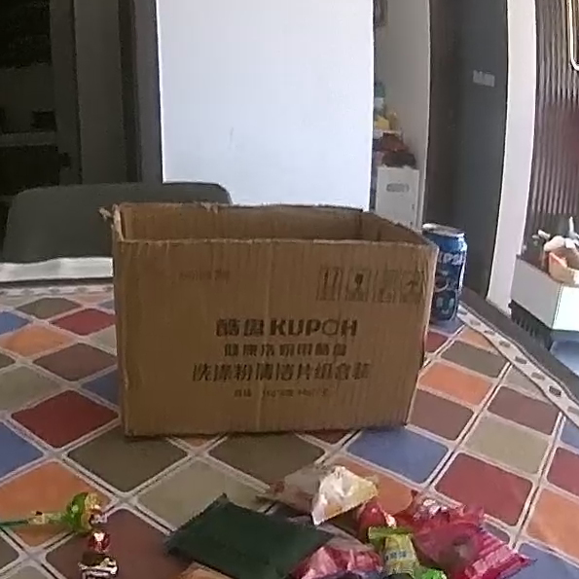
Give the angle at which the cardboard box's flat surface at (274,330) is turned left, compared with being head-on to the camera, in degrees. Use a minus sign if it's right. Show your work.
Normal (right, down, forward): (0.23, 0.33, -0.92)
Result: -13
